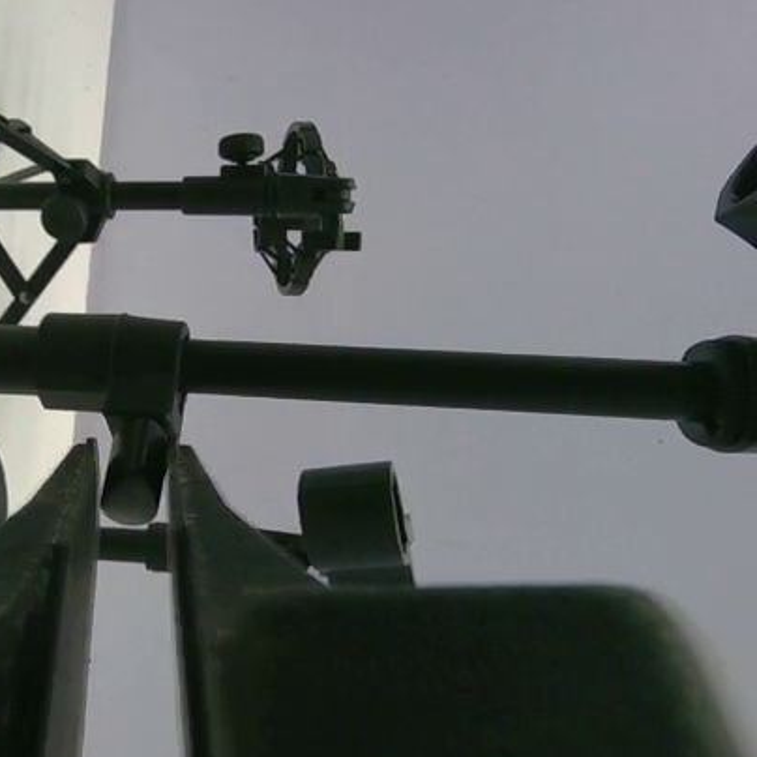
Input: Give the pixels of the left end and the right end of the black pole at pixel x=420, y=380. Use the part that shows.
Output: x=182, y=368 and x=714, y=395
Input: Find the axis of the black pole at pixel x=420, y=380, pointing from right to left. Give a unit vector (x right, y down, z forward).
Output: [-0.98, -0.05, -0.18]
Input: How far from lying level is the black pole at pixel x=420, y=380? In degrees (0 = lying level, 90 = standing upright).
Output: 88°
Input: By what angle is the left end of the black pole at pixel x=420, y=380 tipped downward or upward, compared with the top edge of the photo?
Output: up by 3°
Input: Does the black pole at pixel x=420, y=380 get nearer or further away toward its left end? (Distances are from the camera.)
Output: nearer
